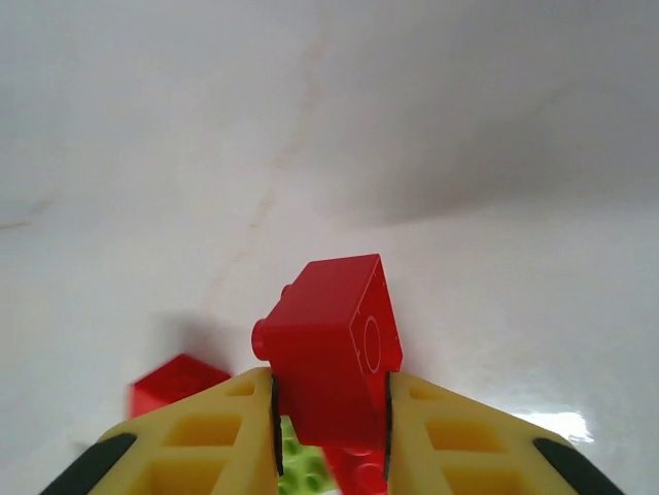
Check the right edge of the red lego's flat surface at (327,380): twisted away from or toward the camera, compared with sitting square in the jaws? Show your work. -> Normal (right, down, forward): x=-0.24, y=0.39, z=-0.89
Line between the fingertips: x=1.00, y=0.01, z=0.00
Result: toward
